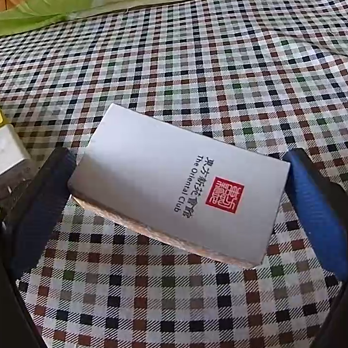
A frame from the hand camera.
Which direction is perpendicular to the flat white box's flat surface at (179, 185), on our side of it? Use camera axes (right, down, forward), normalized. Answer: (-0.04, -0.35, -0.94)
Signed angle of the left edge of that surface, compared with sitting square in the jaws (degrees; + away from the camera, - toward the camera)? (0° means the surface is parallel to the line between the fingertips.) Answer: 2
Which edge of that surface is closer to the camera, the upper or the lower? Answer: lower
